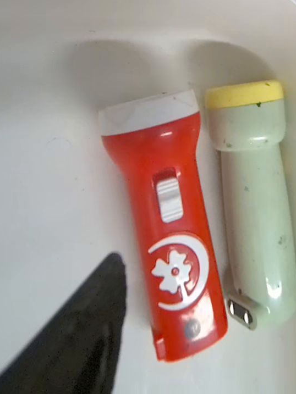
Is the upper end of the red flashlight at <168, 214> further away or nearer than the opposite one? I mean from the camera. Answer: Nearer.
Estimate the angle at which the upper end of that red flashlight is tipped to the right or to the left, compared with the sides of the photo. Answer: To the left by 11 deg.
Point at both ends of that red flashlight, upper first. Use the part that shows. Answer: <146, 98> and <195, 353>
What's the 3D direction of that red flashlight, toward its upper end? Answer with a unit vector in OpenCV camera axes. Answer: (-0.24, -0.92, -0.32)
